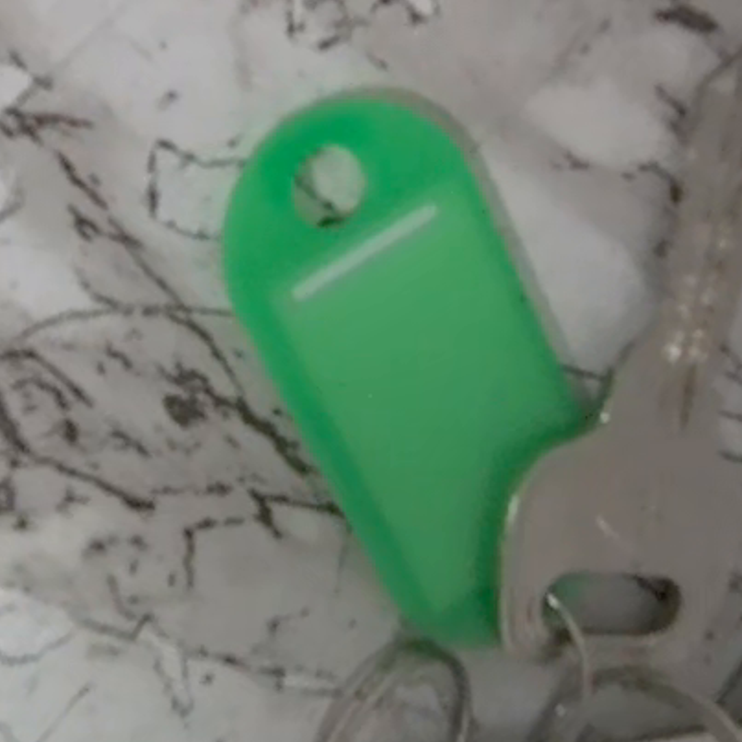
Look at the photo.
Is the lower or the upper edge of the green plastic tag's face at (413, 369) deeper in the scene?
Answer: Lower
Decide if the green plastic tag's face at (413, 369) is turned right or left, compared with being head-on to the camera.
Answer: Right
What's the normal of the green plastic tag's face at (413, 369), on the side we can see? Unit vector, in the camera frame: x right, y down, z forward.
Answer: [0.27, 0.30, -0.92]
